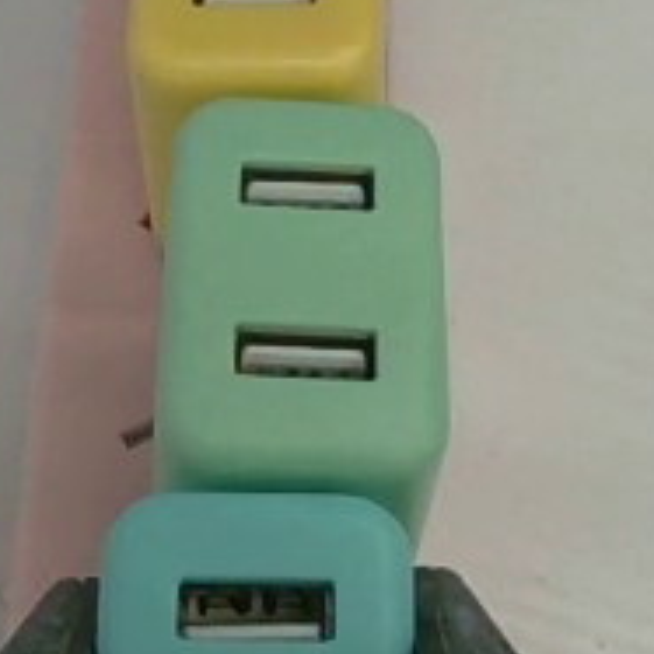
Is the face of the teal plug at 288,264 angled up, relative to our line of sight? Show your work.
Normal (right, down, forward): x=0.06, y=-0.50, z=-0.86
Result: yes
